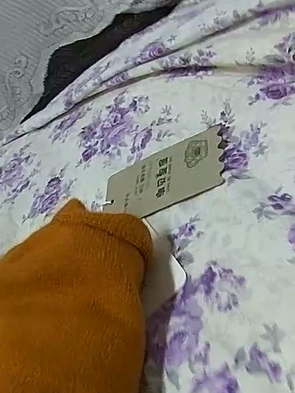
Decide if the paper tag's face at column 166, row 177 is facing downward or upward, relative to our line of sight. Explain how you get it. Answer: Normal (right, down, forward): x=-0.62, y=-0.57, z=-0.53
Result: Up.
